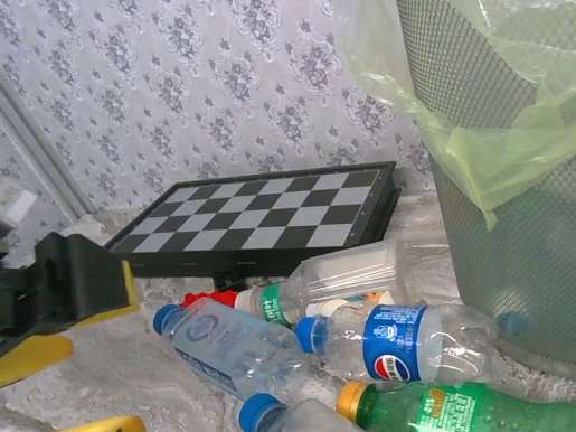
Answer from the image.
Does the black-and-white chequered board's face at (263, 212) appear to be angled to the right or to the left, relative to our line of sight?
to the left
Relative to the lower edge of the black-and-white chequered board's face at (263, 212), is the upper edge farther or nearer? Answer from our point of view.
farther
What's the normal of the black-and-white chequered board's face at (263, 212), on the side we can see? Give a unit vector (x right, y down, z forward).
x=-0.31, y=-0.84, z=-0.45
